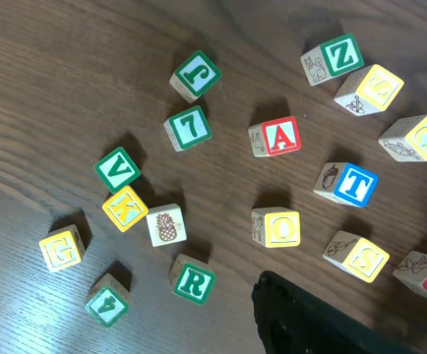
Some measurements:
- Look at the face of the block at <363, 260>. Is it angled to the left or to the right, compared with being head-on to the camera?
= Right
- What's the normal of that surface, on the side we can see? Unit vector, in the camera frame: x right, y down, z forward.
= (0.24, 0.05, -0.97)
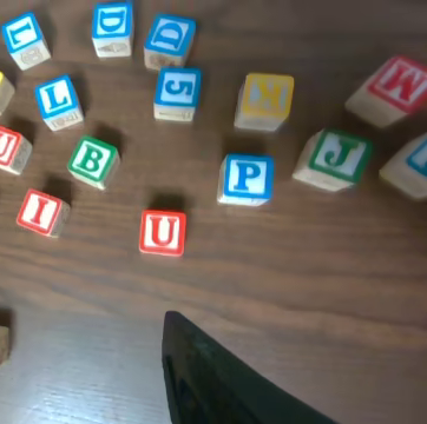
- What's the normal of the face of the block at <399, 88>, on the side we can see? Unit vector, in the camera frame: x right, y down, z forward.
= (0.10, -0.10, -0.99)
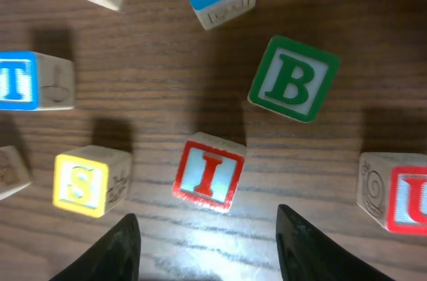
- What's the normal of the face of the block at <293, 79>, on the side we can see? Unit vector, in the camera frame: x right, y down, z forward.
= (-0.13, 0.10, -0.99)
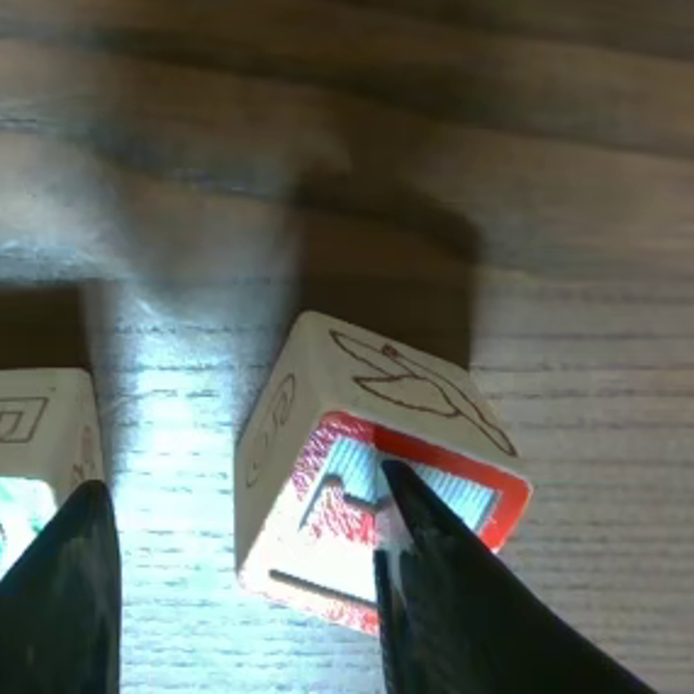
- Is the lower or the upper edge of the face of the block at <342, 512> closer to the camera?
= Upper
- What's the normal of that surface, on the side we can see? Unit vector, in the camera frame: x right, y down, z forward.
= (0.10, 0.29, -0.95)
